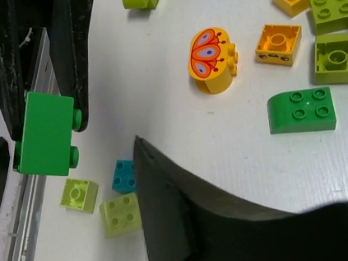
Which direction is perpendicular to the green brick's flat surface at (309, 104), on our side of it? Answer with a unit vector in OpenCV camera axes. [-0.33, -0.36, -0.87]
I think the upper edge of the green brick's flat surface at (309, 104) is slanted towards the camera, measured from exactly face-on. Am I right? no
